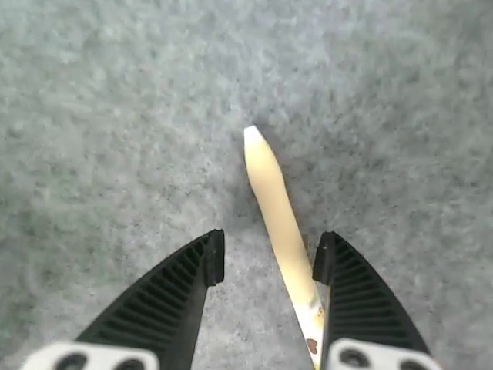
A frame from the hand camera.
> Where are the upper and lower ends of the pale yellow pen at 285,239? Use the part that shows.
251,126 and 325,367
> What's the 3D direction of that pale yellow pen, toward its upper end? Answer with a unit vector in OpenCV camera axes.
[-0.30, -0.92, -0.25]
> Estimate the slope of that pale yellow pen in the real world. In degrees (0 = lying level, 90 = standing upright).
2°.
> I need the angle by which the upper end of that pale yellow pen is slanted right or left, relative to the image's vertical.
17° left.
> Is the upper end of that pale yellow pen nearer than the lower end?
Yes.
